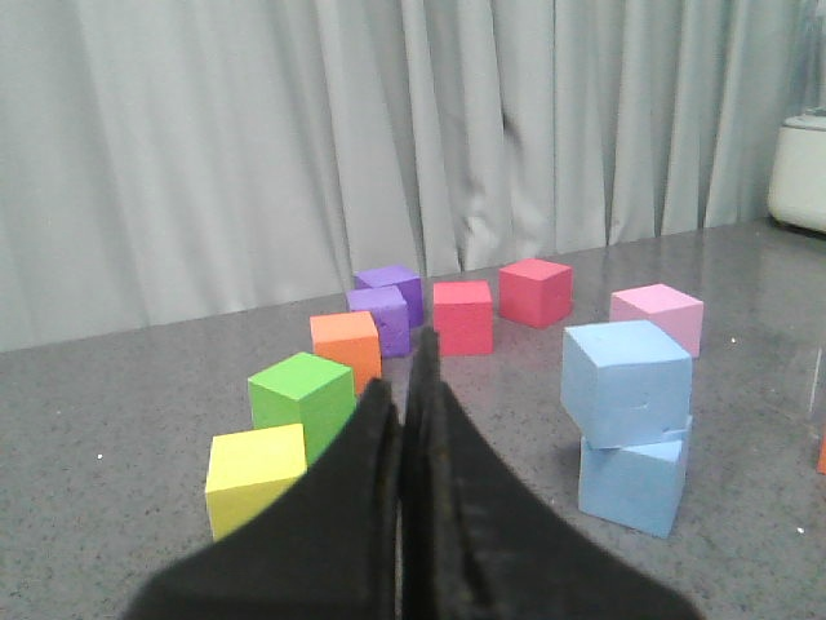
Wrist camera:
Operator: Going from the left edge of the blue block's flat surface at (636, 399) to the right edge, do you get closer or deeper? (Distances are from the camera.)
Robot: Deeper.
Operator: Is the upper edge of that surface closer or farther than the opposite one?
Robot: Closer.
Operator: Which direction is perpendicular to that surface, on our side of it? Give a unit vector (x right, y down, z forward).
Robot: x=0.11, y=0.37, z=-0.92
